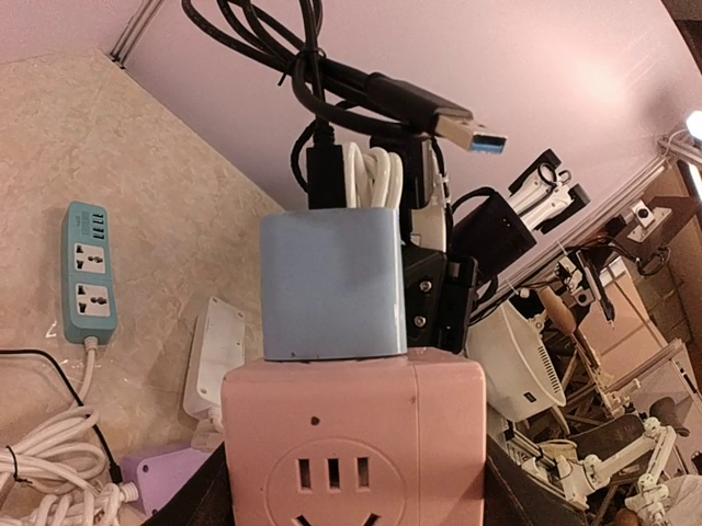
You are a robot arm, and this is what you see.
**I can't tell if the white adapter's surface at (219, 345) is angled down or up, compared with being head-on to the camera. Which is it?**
Up.

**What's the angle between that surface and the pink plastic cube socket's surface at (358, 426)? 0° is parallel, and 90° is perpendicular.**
60°.

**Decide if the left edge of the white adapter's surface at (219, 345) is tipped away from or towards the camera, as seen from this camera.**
Towards the camera.

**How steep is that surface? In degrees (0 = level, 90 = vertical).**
2°.

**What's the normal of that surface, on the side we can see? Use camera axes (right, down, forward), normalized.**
[0.68, -0.62, -0.40]

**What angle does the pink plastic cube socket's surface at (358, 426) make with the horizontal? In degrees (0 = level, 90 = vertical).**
58°.

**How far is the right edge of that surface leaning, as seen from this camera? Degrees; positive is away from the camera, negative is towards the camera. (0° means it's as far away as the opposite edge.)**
2

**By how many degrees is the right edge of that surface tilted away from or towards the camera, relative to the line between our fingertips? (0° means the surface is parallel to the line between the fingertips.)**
2° away from the camera.

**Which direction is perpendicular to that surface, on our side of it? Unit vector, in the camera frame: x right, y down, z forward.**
[0.02, -0.16, -0.99]

